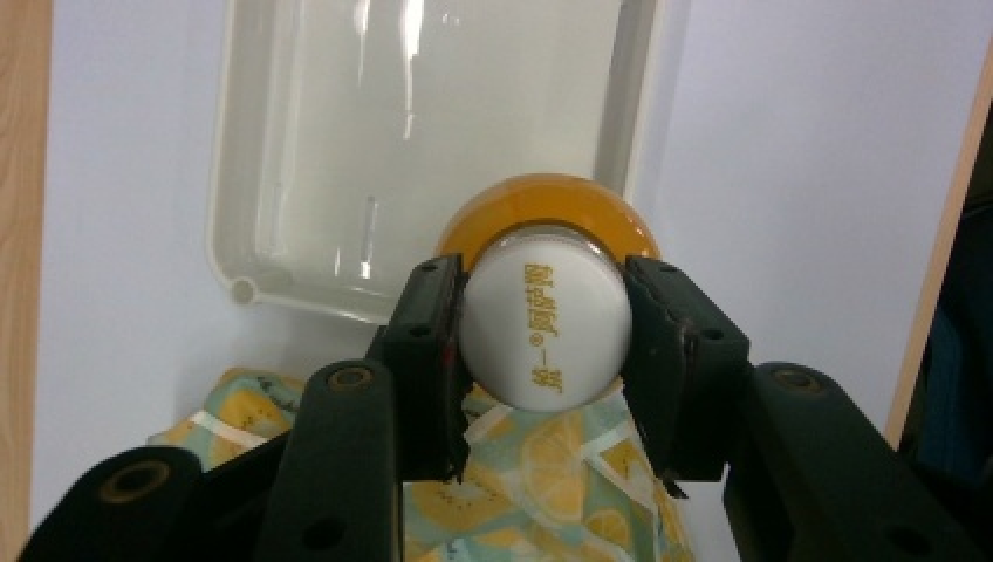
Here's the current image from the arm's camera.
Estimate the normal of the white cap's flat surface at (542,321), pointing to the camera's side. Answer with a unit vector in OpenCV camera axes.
[-0.08, 0.15, -0.99]
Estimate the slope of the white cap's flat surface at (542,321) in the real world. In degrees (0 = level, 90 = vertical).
2 degrees
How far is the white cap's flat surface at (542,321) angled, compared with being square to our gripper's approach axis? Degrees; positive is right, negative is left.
-4
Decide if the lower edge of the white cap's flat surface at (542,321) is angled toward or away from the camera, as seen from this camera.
away
